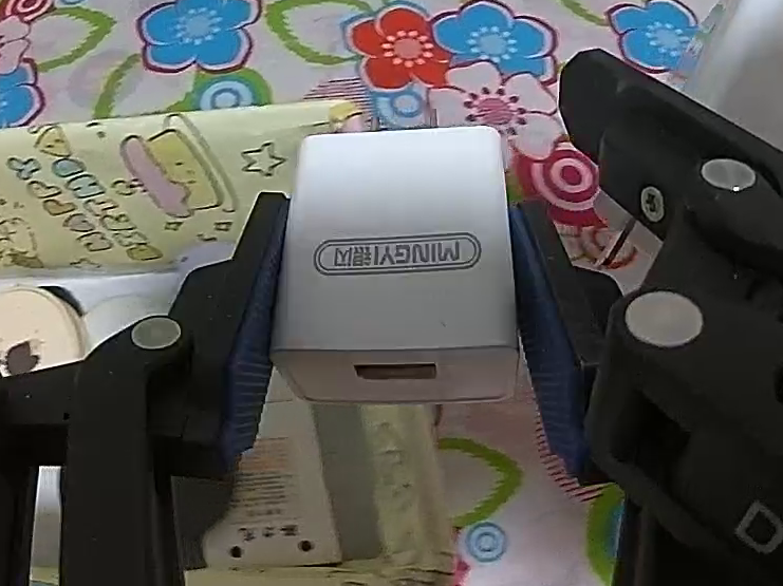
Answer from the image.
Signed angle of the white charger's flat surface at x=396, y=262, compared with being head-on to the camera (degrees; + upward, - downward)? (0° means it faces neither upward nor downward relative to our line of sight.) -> 26
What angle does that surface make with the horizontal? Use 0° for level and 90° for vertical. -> 8°
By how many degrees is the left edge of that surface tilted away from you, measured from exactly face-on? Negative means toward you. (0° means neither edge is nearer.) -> 8
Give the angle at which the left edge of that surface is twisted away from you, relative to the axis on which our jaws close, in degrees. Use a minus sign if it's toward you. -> 8
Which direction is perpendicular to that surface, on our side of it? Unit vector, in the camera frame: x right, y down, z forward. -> x=-0.13, y=-0.40, z=-0.91
